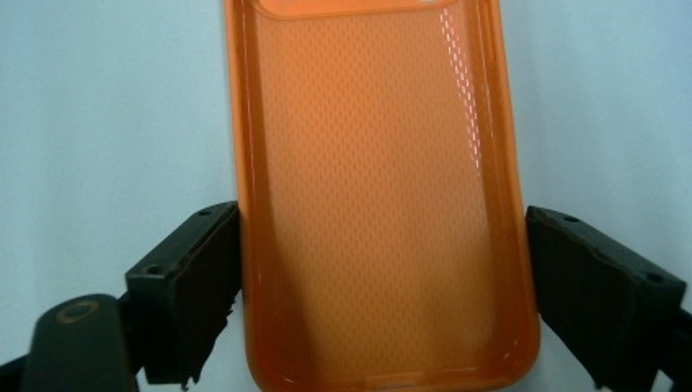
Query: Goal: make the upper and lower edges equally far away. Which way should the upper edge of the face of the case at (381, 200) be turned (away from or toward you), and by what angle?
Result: Turn it 4 degrees toward me
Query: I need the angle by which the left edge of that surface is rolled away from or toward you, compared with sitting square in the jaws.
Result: 1 degree away
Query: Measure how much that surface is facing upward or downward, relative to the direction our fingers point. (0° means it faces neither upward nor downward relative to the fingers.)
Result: 23 degrees up
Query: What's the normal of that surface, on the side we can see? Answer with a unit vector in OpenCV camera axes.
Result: (0.00, -0.08, -1.00)
